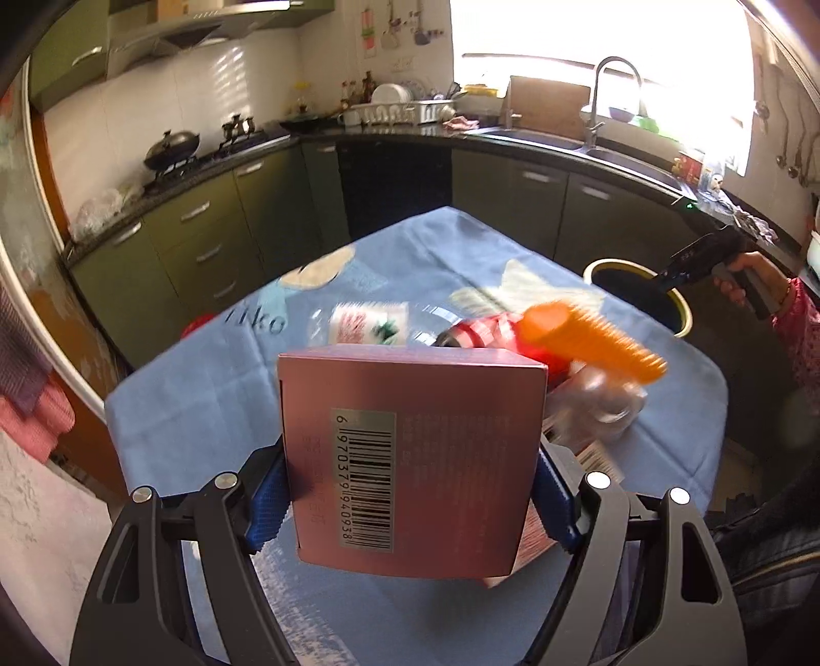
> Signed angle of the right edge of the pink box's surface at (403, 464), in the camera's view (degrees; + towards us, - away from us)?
7
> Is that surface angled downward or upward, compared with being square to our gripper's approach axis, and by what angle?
12° upward
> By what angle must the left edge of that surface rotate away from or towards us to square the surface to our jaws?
turn it 7° towards us
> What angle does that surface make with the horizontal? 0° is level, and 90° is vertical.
48°
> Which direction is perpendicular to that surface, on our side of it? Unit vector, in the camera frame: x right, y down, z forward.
[-0.09, 0.05, -0.99]
